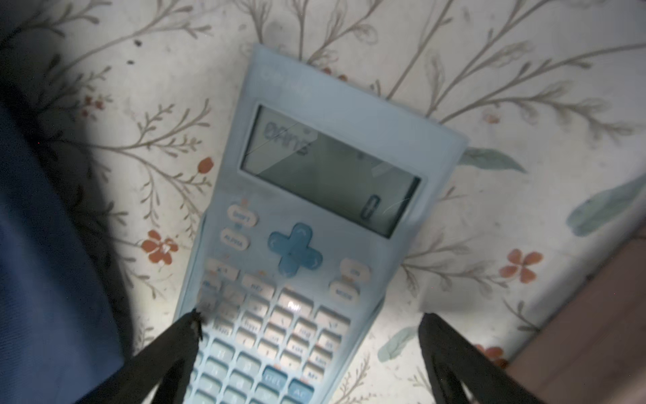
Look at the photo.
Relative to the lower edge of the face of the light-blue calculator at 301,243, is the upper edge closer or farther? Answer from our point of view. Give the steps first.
Normal (right, down, forward): [-0.08, 0.22, -0.97]
Result: closer
